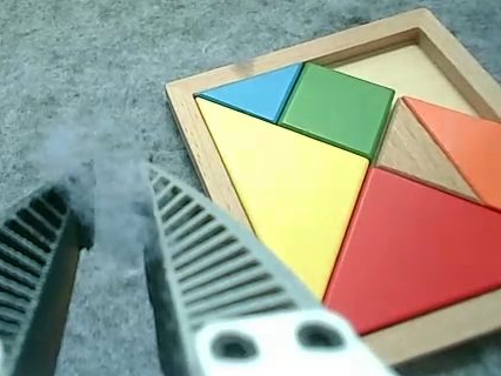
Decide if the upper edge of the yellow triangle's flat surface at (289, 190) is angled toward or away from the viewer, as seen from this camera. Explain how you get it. Normal (right, down, forward): x=0.06, y=-0.46, z=-0.89
Result: away from the viewer
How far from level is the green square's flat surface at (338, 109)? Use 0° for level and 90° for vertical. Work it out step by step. Normal (right, down, forward): x=0.07, y=-0.46, z=-0.88
Up: x=0.07, y=-0.46, z=-0.88
Result: 0 deg
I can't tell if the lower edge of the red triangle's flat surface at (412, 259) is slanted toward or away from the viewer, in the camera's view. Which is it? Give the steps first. Normal (right, down, forward): x=0.08, y=-0.45, z=-0.89
Result: toward the viewer
